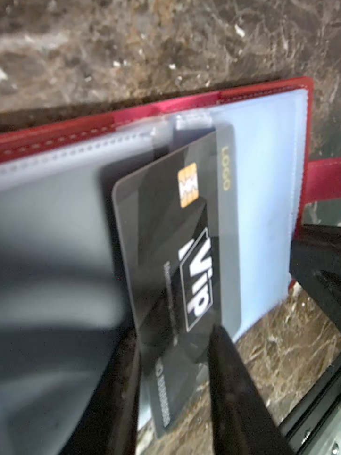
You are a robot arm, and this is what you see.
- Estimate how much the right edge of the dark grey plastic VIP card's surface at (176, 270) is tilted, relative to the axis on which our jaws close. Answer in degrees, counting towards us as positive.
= -45
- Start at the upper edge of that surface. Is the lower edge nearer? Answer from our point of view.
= no
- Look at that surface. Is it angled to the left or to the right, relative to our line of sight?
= to the right
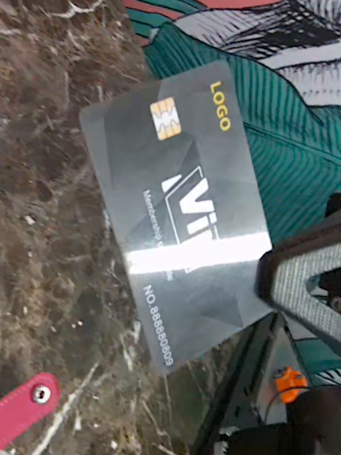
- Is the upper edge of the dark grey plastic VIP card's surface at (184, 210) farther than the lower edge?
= no
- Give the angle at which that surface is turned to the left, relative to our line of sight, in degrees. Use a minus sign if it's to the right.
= -27
